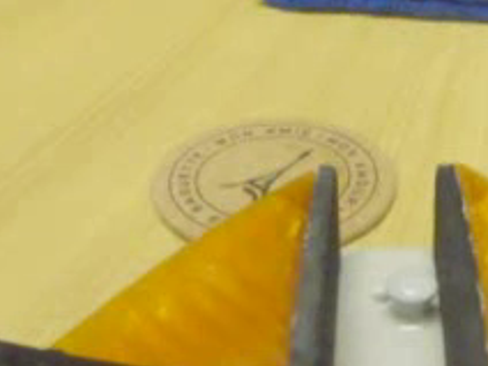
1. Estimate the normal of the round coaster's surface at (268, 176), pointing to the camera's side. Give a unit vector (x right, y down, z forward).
[-0.14, -0.76, -0.63]
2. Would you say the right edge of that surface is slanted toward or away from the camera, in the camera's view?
Toward.
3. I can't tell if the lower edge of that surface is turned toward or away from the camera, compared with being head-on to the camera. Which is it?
Toward.
